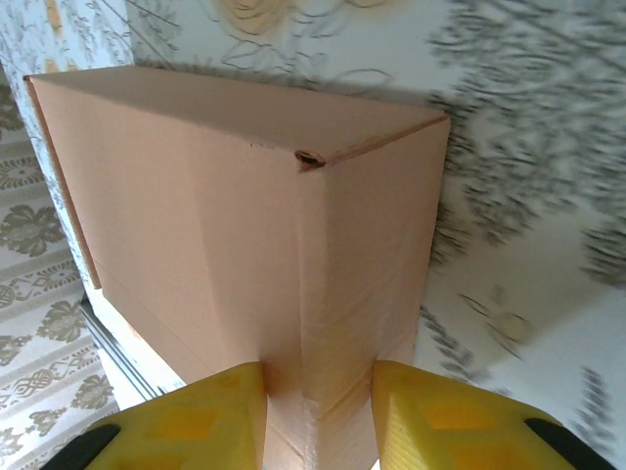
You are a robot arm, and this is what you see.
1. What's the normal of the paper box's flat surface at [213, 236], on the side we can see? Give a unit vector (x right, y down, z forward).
[-0.69, 0.34, -0.64]
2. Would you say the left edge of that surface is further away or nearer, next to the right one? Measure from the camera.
Further away.
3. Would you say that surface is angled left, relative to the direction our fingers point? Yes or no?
Yes.
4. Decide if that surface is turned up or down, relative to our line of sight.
Down.
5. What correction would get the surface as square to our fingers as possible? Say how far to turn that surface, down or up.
Turn it 2 degrees up.
